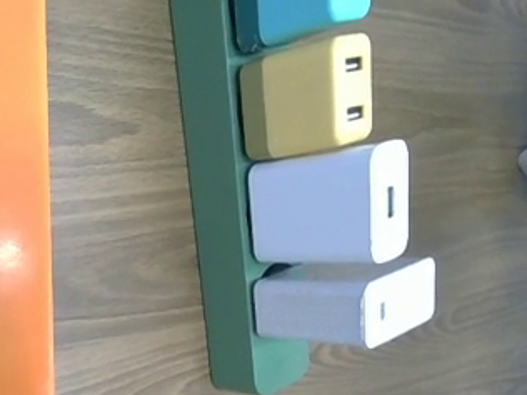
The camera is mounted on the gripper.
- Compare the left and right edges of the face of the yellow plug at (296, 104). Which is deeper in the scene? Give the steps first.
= Normal (right, down, forward): [-0.56, 0.17, -0.81]
Result: the left edge
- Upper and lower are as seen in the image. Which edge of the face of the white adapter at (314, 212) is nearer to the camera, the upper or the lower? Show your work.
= Normal (right, down, forward): [-0.60, 0.17, -0.78]
Result: the upper edge
